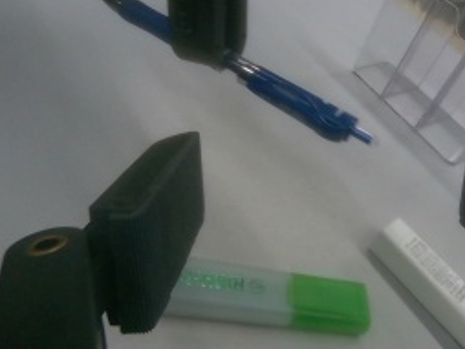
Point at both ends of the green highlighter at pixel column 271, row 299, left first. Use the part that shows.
column 172, row 284 and column 369, row 314
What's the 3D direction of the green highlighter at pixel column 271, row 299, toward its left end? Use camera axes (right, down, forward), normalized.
[-0.97, -0.22, -0.10]
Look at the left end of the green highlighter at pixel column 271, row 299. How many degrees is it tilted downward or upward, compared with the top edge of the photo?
upward by 8°
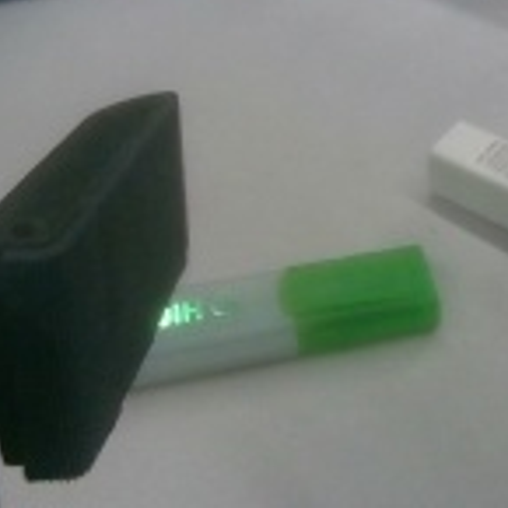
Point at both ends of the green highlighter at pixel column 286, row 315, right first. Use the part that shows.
column 433, row 287 and column 129, row 345
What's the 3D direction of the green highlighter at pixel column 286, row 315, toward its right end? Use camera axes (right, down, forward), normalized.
[0.99, -0.16, -0.01]
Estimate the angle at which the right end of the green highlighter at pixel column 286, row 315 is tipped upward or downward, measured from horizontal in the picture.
upward by 11°
